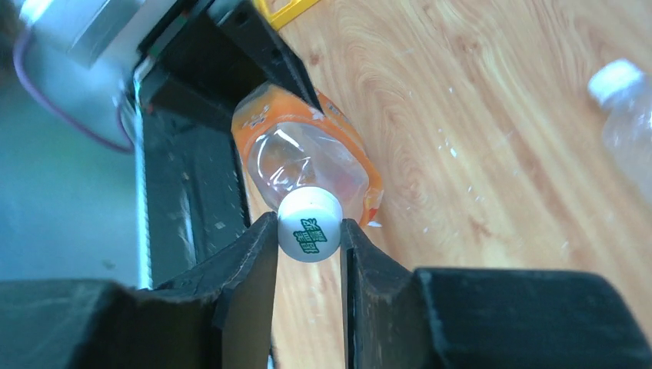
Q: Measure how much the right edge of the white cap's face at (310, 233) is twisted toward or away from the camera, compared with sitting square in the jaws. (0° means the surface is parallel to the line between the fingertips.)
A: Away from the camera by 2°
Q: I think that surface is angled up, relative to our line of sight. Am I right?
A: No
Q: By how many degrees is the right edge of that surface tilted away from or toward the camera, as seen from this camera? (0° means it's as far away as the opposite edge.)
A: 0°
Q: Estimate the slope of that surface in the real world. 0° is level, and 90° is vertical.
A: 48°
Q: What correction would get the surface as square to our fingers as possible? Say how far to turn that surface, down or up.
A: Turn it down by 26°
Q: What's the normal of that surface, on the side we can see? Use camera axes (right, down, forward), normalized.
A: (0.04, 0.41, -0.91)
